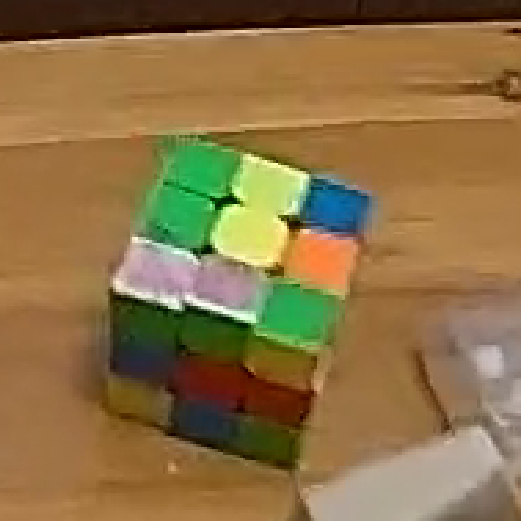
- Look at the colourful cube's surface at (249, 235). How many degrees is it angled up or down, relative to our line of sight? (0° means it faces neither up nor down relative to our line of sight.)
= up by 40°
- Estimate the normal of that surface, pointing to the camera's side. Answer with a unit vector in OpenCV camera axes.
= (0.15, -0.62, -0.77)
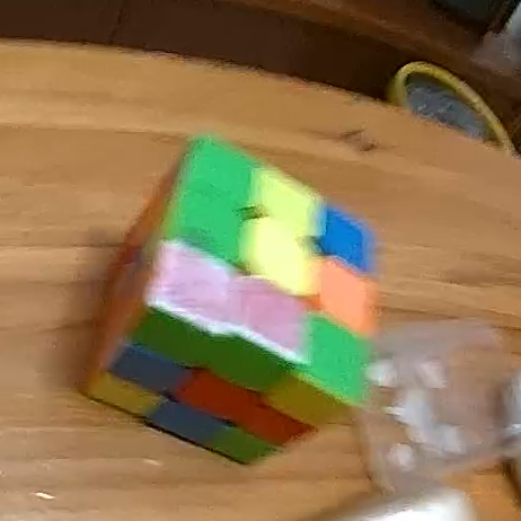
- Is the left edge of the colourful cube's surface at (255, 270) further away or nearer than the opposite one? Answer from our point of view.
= nearer
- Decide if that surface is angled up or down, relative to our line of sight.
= up
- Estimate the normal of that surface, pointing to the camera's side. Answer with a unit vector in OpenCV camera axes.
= (0.48, -0.52, -0.71)
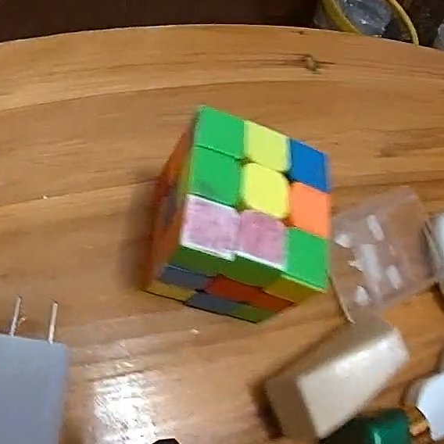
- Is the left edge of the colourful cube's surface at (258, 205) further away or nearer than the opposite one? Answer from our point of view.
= nearer
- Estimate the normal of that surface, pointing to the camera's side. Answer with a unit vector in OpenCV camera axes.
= (0.38, -0.39, -0.84)
